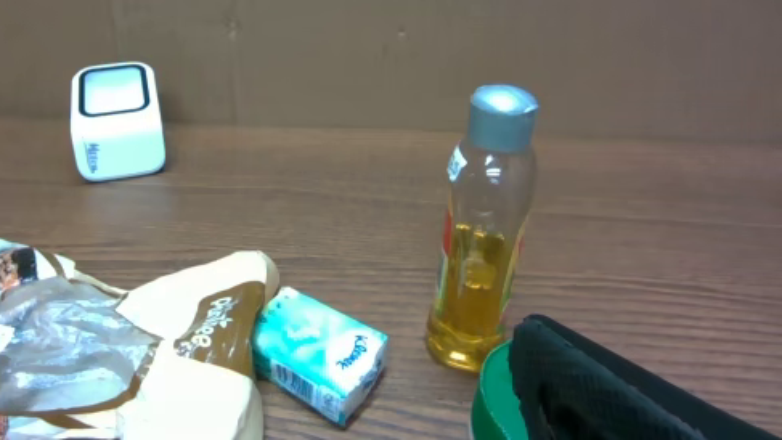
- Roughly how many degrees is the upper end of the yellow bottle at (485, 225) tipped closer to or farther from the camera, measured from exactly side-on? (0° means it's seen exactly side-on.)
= Closer by 28 degrees.
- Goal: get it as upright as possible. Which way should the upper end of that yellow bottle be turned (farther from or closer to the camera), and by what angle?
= Turn it closer to the camera by 6 degrees.
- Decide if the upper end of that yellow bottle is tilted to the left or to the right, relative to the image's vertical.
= Right.
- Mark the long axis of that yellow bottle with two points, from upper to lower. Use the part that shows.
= (509, 85) and (459, 368)
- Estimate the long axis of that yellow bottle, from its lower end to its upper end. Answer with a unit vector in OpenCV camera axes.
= (0.10, -0.88, -0.46)
